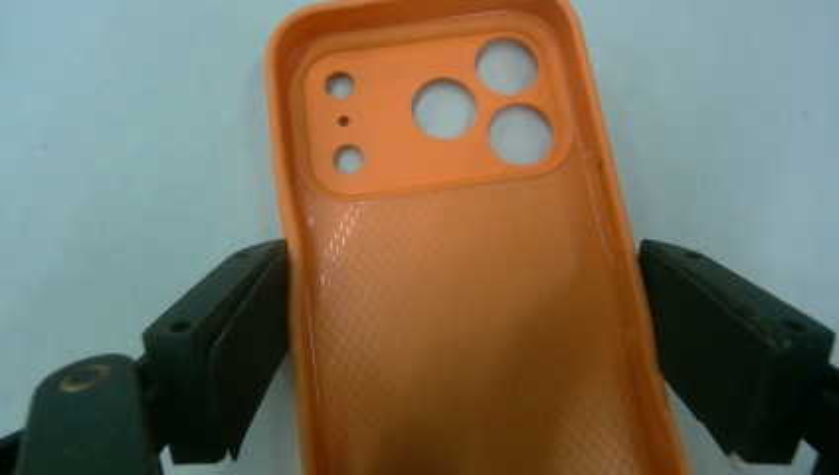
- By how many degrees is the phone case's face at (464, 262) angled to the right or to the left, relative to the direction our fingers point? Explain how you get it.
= Normal (right, down, forward): (0.02, -0.19, -0.98)
Fingers: (0.00, -0.32, 0.95)
Result: to the right by 1°
